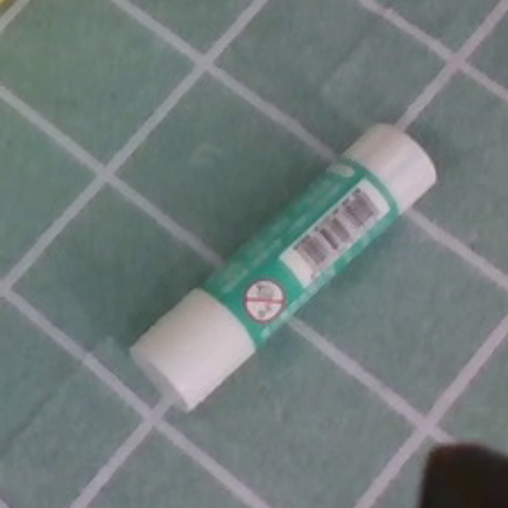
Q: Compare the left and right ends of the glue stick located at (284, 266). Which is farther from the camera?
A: right
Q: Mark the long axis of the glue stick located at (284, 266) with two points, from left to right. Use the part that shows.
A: (157, 385) and (416, 143)
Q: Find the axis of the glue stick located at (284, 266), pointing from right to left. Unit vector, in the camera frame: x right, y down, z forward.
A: (-0.69, 0.66, -0.30)
